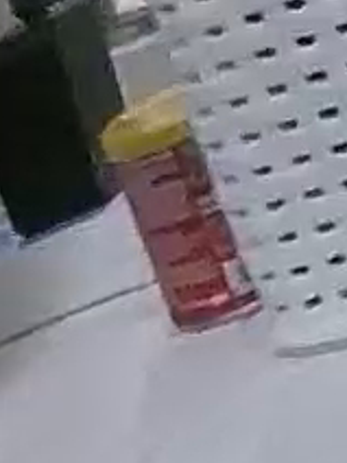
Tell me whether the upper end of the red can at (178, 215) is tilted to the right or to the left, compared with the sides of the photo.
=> Left.
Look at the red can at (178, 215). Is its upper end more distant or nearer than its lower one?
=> Nearer.
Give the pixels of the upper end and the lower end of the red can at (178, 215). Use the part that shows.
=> (139, 104) and (220, 326)
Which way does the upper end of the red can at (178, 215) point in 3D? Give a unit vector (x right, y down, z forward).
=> (-0.40, -0.89, -0.22)
